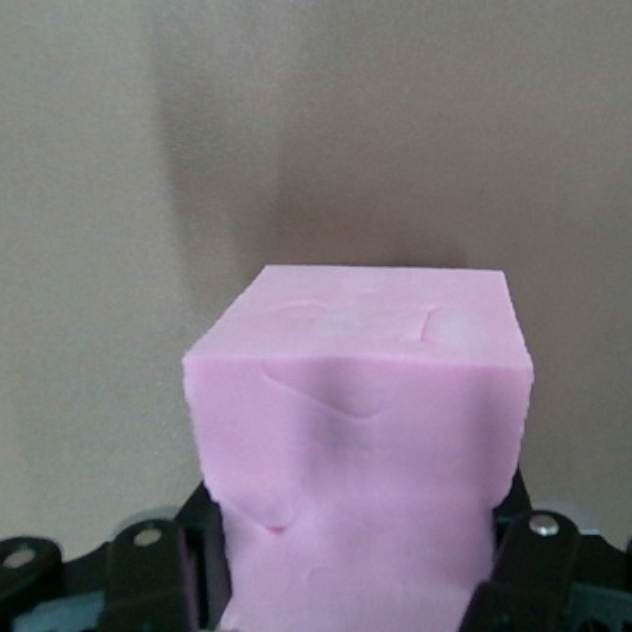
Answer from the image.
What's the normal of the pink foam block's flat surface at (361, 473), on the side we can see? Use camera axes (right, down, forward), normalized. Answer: (-0.14, 0.40, -0.91)
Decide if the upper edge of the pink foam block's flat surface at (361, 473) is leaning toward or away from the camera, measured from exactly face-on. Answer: toward the camera
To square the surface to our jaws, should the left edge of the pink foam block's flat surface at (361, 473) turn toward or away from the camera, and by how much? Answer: turn it 1 degree toward the camera
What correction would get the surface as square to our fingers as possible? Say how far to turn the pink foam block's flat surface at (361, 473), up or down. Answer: turn it 9 degrees up
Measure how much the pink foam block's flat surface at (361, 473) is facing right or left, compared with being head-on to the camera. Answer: 5 degrees left
